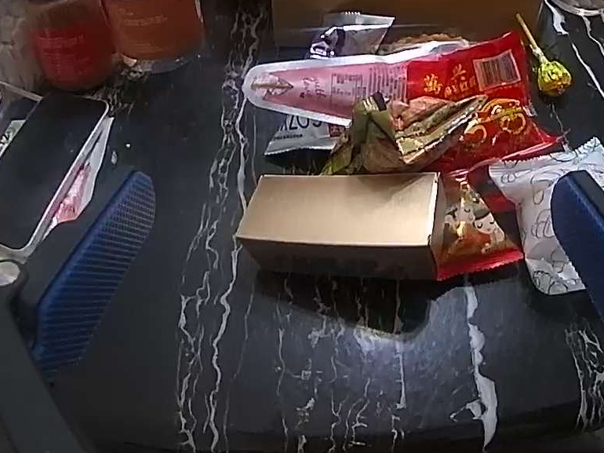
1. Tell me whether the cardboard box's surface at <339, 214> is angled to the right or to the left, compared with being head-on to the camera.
left
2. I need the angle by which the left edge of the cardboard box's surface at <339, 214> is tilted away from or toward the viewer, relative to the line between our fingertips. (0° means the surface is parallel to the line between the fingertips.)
16 degrees away
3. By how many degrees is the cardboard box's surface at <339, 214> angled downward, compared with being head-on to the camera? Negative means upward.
-34
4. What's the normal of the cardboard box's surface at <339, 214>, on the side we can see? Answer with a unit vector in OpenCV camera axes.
x=-0.33, y=-0.52, z=-0.79
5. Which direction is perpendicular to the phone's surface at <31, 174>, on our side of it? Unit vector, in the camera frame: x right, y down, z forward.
x=-0.05, y=-0.52, z=-0.85
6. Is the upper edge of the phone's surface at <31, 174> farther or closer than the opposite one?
farther
